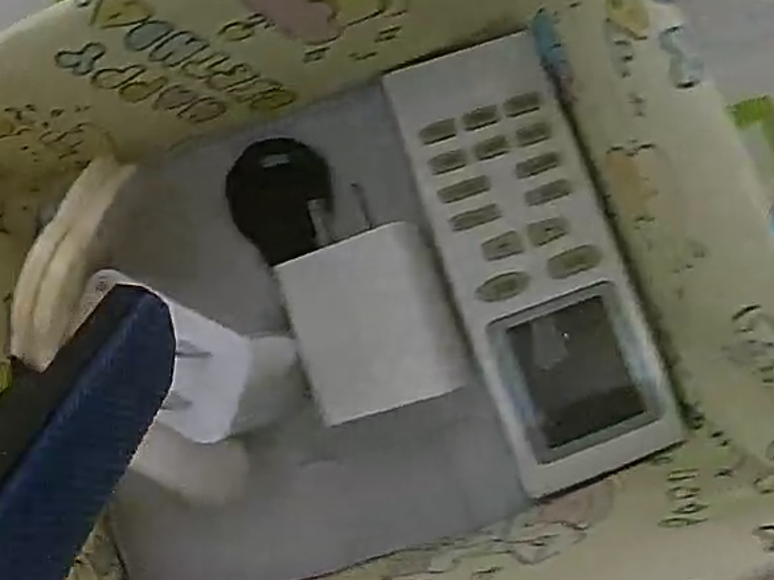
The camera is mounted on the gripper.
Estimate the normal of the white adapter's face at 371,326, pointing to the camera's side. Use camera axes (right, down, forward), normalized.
x=-0.33, y=0.06, z=-0.94
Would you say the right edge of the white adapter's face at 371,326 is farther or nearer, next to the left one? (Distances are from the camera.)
Nearer.
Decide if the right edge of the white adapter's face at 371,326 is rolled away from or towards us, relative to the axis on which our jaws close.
Towards us.
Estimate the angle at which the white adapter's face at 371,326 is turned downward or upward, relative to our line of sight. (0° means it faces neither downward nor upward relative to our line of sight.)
Downward by 6°.
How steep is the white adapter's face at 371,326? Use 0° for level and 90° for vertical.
12°.
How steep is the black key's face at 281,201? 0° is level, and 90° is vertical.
5°.
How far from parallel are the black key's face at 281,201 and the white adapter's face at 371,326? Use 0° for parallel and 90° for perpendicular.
15°.
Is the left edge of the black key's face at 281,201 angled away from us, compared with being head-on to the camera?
Yes.
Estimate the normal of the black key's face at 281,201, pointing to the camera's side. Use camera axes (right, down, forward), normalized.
x=-0.08, y=0.01, z=-1.00
